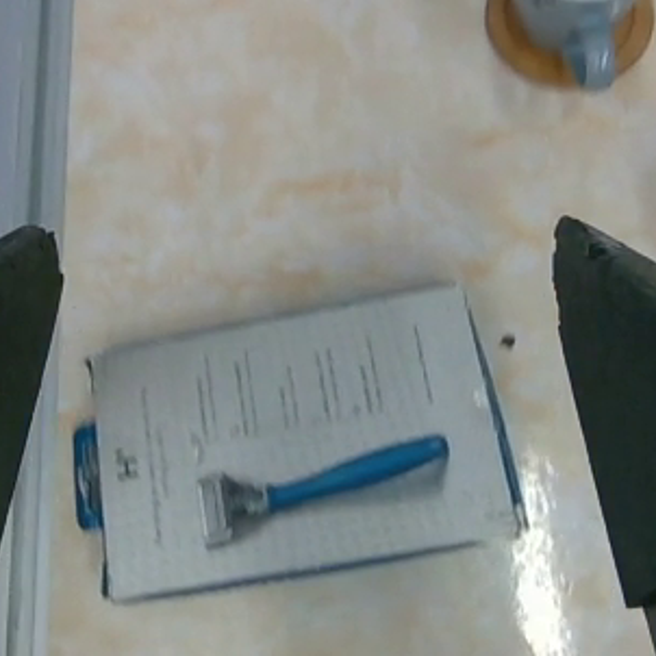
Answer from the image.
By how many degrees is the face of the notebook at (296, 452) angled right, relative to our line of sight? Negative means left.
-10
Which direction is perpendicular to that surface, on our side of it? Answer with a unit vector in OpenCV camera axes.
[-0.14, -0.12, -0.98]
